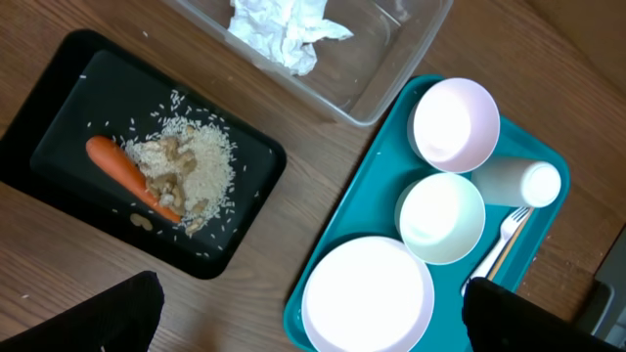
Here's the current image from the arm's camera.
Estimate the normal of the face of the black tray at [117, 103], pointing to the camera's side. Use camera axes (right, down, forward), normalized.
[0.16, 0.08, -0.98]
